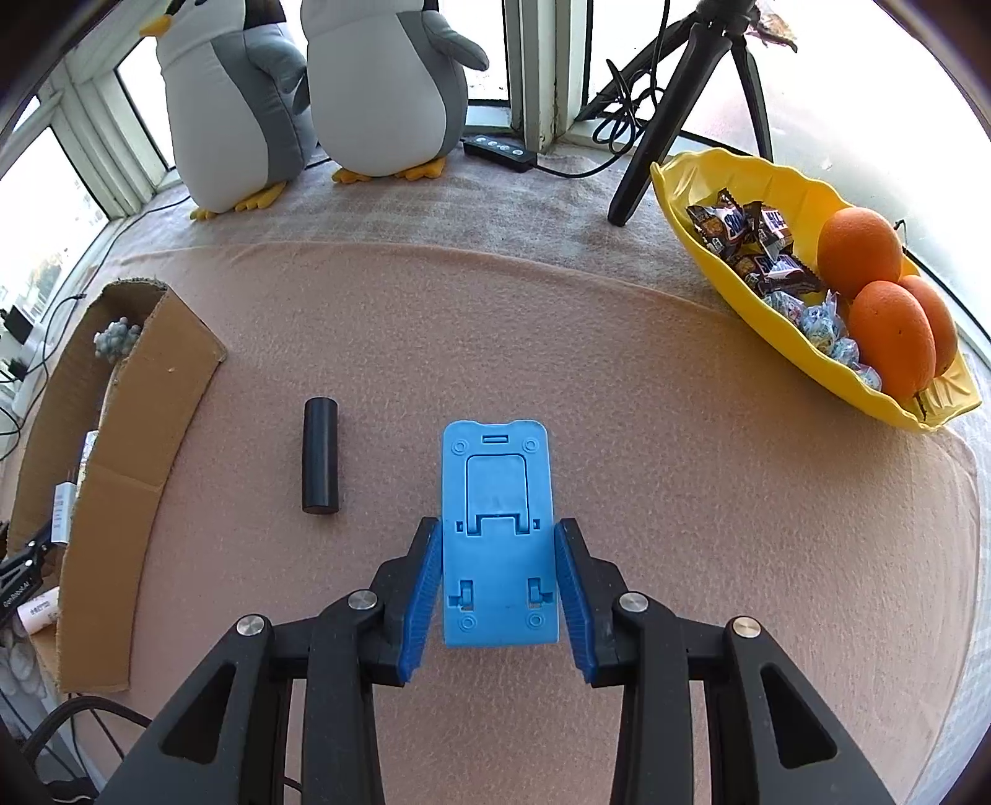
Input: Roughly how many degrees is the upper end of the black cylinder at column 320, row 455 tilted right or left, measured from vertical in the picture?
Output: 0 deg
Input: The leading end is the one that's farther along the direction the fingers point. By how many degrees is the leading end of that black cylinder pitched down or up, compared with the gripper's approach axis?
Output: 53 deg up
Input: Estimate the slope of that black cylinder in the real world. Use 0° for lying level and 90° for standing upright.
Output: 1 deg
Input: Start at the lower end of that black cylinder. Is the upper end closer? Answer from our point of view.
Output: no
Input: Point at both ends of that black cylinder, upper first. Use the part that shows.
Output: column 322, row 397 and column 321, row 513
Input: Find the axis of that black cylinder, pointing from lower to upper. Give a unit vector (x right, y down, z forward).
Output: x=-0.15, y=-0.89, z=0.44
